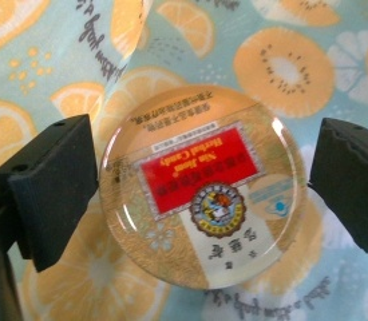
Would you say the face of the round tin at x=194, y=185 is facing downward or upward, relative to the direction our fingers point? upward
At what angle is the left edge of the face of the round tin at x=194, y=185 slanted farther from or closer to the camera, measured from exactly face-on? 2 deg closer to the camera
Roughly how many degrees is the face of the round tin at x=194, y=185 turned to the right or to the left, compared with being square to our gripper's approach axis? 0 deg
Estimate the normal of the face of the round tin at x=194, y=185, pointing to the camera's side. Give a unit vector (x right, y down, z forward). x=0.00, y=-0.21, z=-0.98
